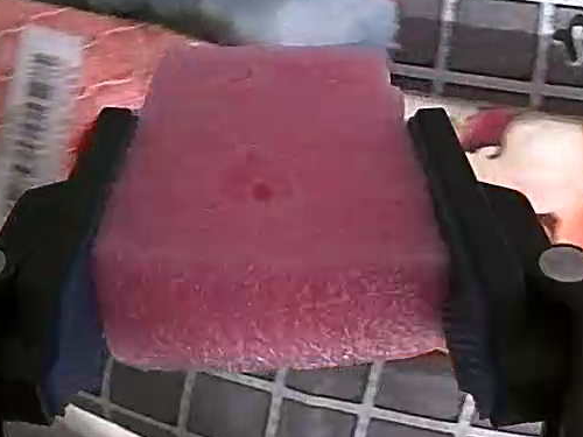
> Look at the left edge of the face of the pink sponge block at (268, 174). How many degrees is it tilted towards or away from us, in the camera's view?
towards by 1°
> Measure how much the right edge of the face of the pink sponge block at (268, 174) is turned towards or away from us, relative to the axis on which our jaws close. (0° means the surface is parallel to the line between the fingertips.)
away by 1°
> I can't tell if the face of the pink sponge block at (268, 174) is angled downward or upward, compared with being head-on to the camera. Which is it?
up
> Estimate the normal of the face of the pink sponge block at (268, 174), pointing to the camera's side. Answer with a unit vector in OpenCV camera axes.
x=0.03, y=-0.75, z=-0.67
